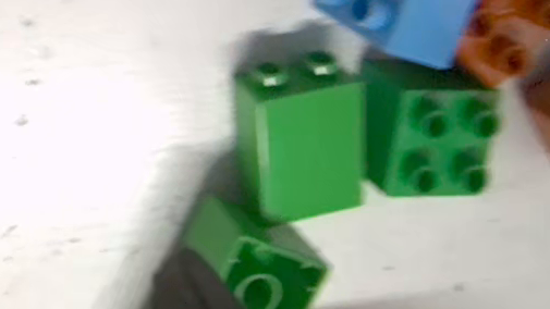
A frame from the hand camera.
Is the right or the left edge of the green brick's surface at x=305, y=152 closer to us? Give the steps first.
Normal (right, down, forward): (0.50, 0.47, -0.72)
Result: Left
